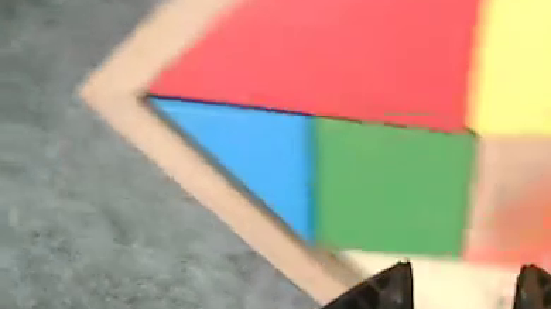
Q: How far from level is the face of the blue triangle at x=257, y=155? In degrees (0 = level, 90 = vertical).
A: 2°
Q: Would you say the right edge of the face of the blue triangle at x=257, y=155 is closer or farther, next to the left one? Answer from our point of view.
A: closer
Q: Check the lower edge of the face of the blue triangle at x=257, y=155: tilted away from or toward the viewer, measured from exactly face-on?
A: away
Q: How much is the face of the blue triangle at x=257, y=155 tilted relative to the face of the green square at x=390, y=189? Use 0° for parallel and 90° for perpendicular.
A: 2°
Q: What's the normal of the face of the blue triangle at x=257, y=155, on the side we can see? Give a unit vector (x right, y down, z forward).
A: x=-0.25, y=0.49, z=-0.83
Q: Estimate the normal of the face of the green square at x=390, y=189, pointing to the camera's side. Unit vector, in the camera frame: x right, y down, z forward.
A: x=-0.28, y=0.49, z=-0.83
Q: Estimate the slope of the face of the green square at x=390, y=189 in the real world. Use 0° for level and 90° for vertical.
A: 2°
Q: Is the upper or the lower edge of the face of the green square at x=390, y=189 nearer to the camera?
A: upper
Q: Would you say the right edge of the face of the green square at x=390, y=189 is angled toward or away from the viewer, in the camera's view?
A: toward
